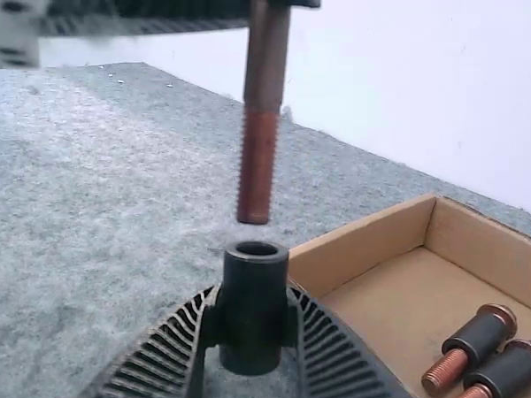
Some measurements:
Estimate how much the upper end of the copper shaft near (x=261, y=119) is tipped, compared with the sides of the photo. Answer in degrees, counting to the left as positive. -5
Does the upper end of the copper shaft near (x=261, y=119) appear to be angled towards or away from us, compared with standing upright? Away from us
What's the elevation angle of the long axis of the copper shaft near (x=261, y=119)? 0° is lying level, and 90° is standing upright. 66°
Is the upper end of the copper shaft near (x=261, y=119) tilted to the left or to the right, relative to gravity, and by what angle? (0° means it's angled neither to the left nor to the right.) 4° to the left
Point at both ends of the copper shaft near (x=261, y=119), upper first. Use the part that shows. (x=272, y=1) and (x=251, y=223)
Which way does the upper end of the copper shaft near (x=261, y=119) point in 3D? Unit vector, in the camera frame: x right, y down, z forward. (0.10, -0.99, -0.06)
